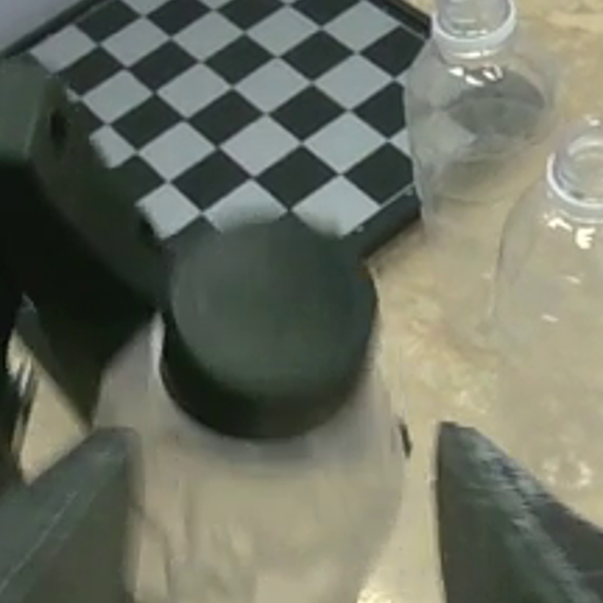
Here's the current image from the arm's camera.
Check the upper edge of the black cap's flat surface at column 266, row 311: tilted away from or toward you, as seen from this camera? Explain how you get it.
Normal (right, down, forward): x=-0.01, y=-0.54, z=-0.84
Result: away
